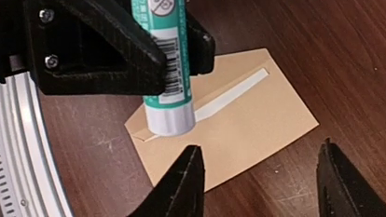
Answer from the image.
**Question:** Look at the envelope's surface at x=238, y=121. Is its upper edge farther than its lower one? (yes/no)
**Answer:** Yes

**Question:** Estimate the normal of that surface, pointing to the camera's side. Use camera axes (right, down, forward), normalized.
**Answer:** (-0.21, -0.23, -0.95)

